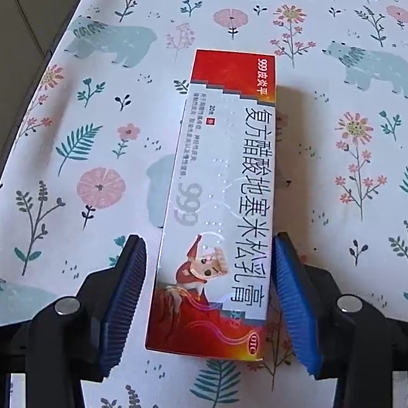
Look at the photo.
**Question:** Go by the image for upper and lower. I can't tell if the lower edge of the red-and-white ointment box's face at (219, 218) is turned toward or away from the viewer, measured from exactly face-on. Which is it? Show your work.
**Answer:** Normal (right, down, forward): (-0.02, -0.34, -0.94)
Result: toward

